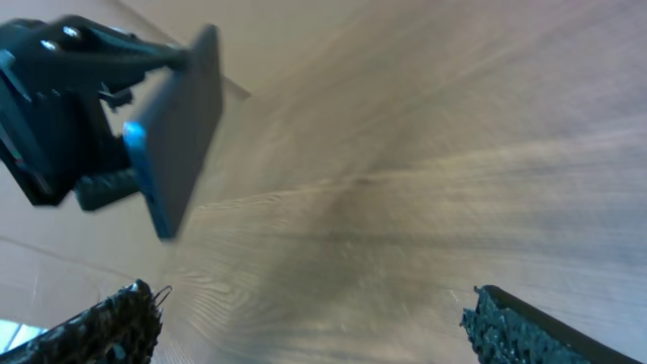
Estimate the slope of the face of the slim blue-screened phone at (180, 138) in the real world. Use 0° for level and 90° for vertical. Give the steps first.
Normal (right, down, forward): (0.99, 0.05, 0.09)
Up: (-0.75, -0.44, -0.50)
Result: 36°
